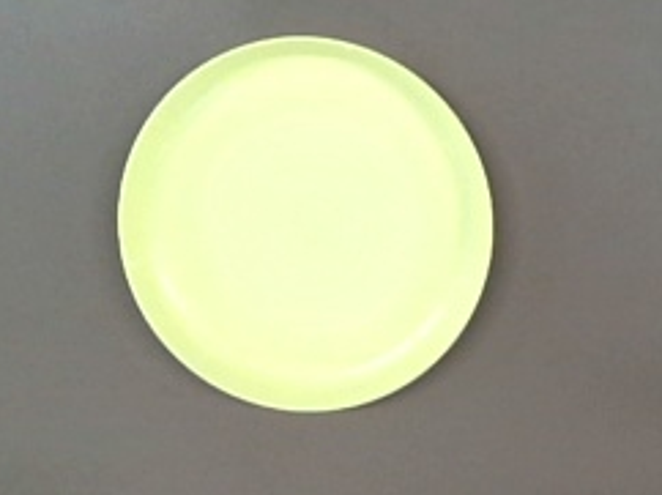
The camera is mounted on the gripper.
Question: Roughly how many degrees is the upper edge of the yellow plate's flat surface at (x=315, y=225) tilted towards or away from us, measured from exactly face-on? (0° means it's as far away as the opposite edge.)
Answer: towards us by 4 degrees

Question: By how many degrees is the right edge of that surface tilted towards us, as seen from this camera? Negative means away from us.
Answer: 6

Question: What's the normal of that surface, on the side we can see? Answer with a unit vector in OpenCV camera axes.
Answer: (-0.09, 0.09, -0.99)

